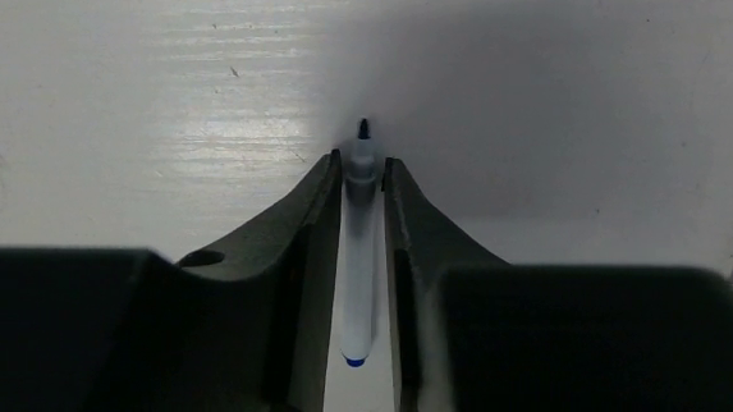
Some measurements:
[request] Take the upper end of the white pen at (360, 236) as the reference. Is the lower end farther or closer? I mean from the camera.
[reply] farther
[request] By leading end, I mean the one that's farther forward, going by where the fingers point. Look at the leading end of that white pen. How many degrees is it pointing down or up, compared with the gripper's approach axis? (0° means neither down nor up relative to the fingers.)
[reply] up by 61°
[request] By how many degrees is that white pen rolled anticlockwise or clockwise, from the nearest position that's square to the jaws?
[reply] clockwise by 2°
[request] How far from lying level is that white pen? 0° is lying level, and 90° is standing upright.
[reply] 2°
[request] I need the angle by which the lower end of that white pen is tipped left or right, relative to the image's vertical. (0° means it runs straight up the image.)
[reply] left by 2°
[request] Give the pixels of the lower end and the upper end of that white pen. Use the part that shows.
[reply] (356, 366) and (364, 119)
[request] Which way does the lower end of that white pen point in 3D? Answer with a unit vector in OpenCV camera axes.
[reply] (-0.03, 0.85, 0.53)
